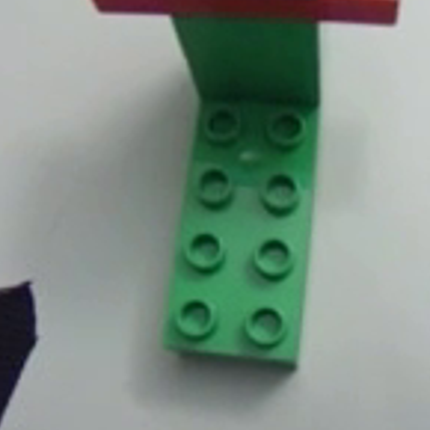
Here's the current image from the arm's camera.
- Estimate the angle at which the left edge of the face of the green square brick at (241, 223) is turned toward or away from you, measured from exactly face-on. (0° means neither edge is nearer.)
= 4° away from me.
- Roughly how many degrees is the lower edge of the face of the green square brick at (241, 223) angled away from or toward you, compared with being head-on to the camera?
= 15° toward me.
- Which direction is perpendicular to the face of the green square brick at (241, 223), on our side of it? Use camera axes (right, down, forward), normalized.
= x=-0.11, y=-0.27, z=-0.96
